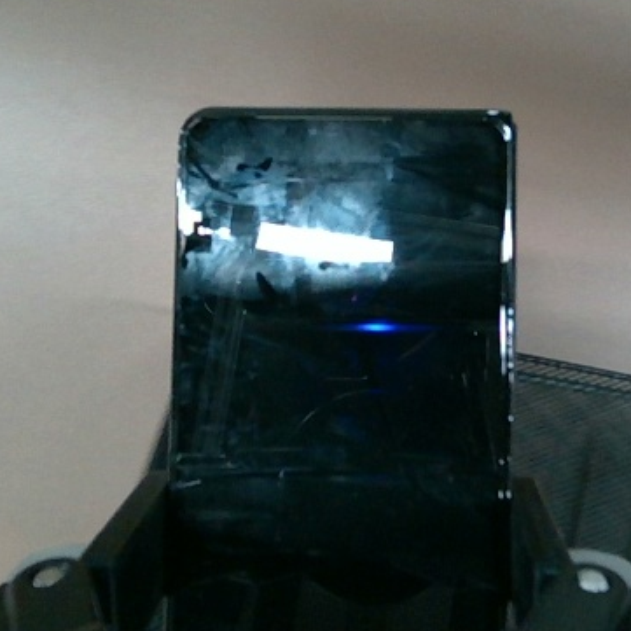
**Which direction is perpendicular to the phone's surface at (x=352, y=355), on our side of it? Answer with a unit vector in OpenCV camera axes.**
x=-0.16, y=0.07, z=-0.98

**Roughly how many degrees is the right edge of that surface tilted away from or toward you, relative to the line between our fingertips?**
Toward me by 4 degrees.

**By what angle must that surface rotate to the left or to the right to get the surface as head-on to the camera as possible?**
Turn it to the right by 6 degrees.

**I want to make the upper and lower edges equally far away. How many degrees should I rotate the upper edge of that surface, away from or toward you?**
Turn it away from me by 8 degrees.

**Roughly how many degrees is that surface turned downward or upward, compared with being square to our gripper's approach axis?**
Upward by 7 degrees.

